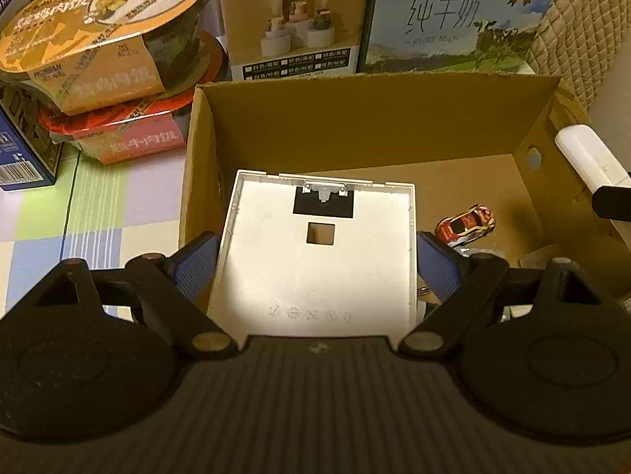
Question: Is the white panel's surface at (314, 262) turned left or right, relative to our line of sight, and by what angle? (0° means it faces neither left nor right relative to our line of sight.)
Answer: left by 1°

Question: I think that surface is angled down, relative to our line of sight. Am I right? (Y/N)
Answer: N

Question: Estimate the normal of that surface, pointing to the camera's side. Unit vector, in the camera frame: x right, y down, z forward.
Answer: x=-0.02, y=-0.37, z=-0.93

